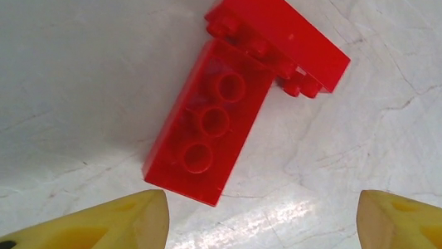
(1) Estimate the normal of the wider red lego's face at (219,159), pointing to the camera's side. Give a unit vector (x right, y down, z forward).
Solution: (0.27, 0.06, -0.96)
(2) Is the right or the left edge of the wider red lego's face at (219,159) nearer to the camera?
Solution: left
